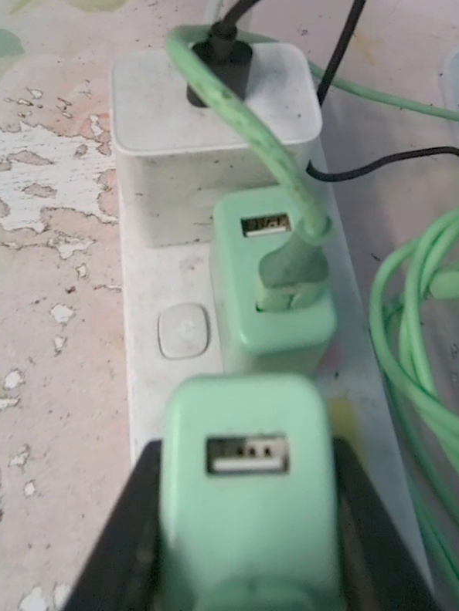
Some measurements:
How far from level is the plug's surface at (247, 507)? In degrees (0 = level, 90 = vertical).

2°

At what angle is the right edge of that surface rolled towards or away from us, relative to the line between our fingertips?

away from us by 1°

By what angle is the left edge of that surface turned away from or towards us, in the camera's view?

towards us by 2°

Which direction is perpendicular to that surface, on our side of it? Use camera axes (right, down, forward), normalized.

(0.01, -0.26, -0.97)

